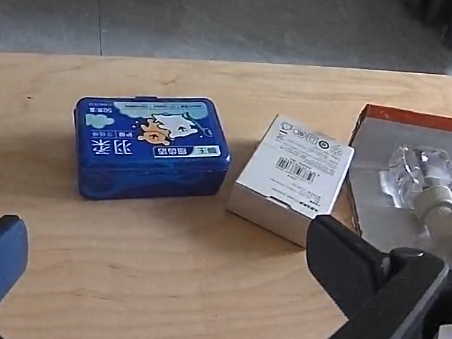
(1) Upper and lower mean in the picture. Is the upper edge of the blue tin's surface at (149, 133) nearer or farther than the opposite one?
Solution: Farther
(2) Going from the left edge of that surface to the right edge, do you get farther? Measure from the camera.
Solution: Yes
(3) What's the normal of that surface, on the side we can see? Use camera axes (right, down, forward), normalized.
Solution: (0.22, -0.65, -0.72)
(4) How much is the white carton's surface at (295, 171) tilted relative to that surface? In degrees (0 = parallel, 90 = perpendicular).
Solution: 1 degree
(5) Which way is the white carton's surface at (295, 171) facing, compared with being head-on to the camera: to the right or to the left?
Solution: Right
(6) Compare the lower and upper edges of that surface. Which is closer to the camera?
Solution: Lower
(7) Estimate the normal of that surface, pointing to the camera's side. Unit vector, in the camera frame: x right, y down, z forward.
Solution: (0.22, -0.66, -0.72)
